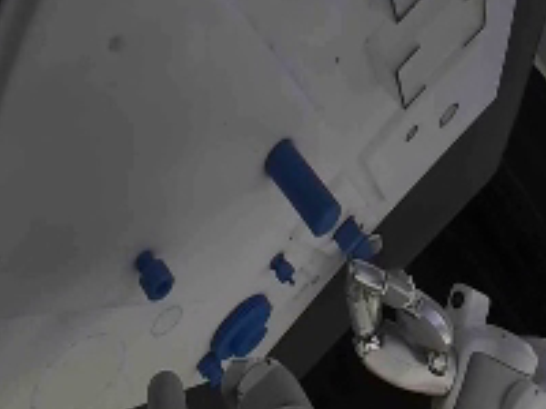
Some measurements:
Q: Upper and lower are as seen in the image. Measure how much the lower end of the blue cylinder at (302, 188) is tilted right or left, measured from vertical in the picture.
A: right by 37 degrees
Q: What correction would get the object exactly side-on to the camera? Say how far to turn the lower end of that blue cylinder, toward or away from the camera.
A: turn it away from the camera by 20 degrees
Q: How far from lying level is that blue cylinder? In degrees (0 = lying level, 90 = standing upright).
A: 85 degrees
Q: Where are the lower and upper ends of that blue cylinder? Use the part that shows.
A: (331, 228) and (272, 149)
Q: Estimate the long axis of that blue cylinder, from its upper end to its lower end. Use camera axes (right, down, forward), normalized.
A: x=0.62, y=0.70, z=-0.36
